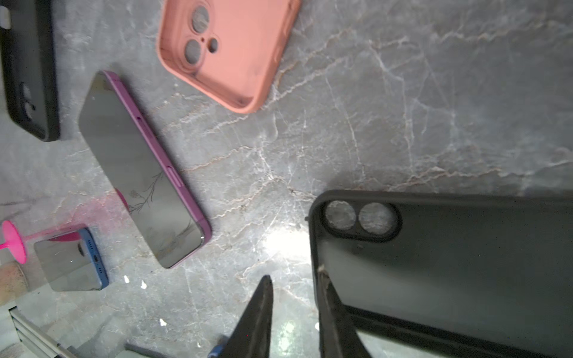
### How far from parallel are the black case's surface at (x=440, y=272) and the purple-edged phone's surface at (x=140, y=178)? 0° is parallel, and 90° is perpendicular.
2°

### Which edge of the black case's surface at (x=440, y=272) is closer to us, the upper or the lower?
upper

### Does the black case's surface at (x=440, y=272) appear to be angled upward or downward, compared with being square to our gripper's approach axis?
up

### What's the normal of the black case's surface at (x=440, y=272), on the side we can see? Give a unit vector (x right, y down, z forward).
[-0.42, 0.23, -0.88]

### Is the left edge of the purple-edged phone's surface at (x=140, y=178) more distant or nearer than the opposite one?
more distant

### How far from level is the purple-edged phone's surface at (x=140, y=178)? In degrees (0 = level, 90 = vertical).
2°

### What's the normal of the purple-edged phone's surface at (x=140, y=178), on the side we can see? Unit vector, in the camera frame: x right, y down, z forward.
[-0.42, 0.26, -0.87]

